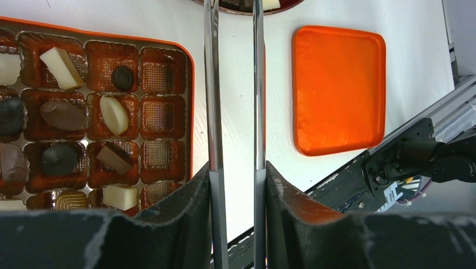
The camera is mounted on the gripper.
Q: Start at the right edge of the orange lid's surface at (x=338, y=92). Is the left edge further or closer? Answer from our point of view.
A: closer
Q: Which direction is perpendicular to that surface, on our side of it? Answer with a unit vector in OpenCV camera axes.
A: (0.41, 0.07, -0.91)
